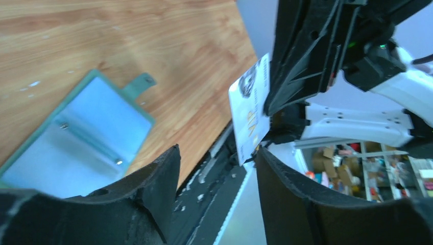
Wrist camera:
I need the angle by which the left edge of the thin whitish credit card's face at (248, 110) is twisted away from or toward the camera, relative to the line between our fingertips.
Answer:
53° toward
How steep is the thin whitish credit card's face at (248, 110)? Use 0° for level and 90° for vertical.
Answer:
28°
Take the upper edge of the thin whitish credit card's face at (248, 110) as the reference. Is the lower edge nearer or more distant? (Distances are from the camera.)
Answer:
more distant
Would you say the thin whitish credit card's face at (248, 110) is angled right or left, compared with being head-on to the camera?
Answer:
right
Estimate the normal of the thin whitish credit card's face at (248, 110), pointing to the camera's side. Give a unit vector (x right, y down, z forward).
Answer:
[0.79, 0.30, -0.54]
